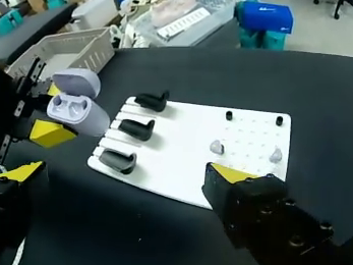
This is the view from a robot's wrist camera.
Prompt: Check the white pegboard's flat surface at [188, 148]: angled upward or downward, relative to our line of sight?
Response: Up

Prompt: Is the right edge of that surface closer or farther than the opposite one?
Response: Closer

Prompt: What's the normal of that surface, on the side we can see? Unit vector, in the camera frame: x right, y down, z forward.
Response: (-0.21, -0.56, -0.80)

